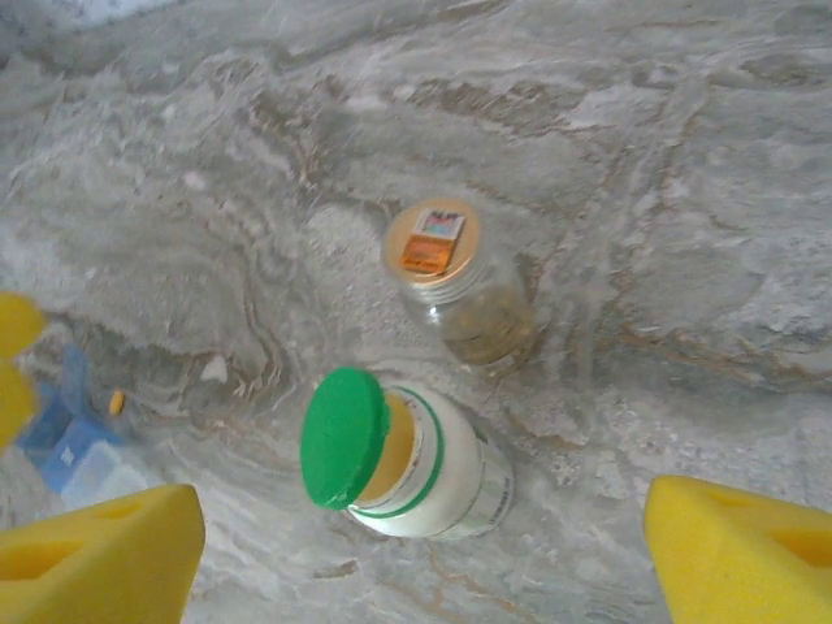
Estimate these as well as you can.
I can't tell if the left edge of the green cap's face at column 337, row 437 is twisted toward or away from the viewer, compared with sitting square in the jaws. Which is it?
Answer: Away from the viewer.
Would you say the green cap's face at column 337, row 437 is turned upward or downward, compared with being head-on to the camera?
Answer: Upward.
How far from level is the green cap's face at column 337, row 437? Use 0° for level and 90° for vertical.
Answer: 24°.
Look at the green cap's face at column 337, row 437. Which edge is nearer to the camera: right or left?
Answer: The right edge.
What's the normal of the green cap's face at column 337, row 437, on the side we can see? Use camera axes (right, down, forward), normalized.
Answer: [-0.70, -0.36, -0.62]
